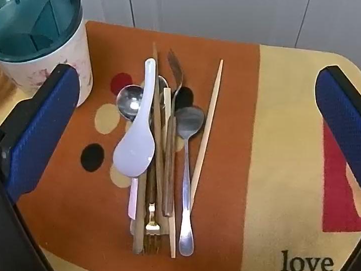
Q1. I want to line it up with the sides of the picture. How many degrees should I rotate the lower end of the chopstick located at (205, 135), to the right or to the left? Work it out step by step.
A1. Ends: lower (187, 210); upper (222, 60)
Result: turn it to the right by 13°

